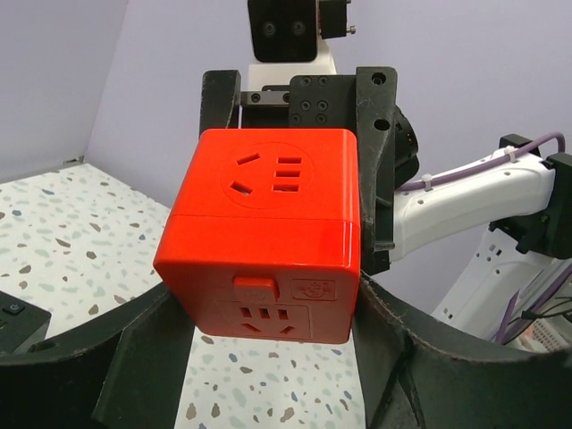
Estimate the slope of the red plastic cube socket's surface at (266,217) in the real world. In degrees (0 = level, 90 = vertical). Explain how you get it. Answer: Normal (right, down, forward): (-0.10, -0.58, -0.81)
Up: (0.45, -0.82, -0.35)
Result: 44 deg
